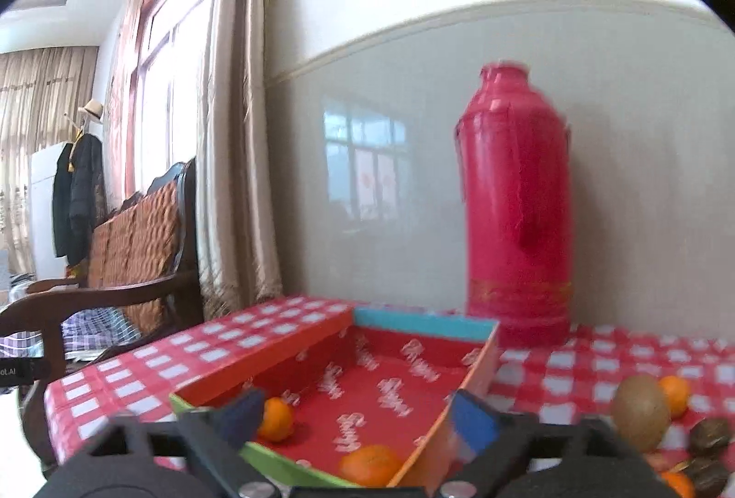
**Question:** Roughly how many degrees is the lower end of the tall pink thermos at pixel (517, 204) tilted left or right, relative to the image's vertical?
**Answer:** 4° right

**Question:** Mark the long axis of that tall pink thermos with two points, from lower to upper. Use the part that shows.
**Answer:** (516, 349) and (498, 62)

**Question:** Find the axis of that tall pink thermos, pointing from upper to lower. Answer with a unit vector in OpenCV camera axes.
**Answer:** (0.10, 0.99, 0.11)

